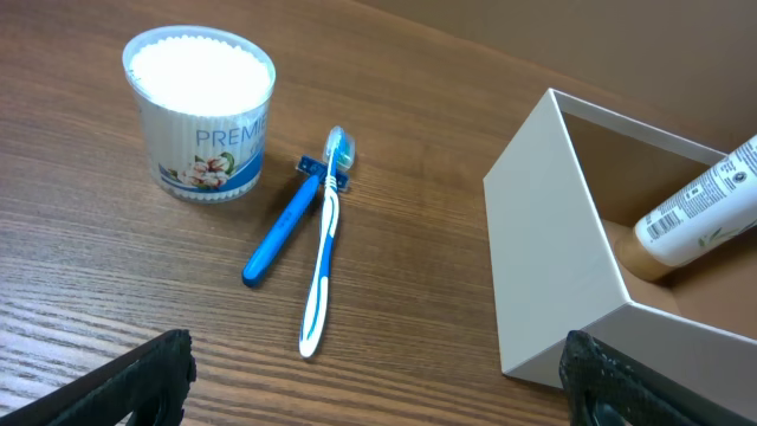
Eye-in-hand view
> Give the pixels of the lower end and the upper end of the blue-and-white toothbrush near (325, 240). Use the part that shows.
(309, 358) and (342, 127)
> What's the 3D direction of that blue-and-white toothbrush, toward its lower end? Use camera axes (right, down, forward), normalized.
x=-0.04, y=0.80, z=-0.61
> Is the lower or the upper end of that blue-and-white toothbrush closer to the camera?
lower
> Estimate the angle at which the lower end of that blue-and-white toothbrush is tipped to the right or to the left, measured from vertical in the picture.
8 degrees left
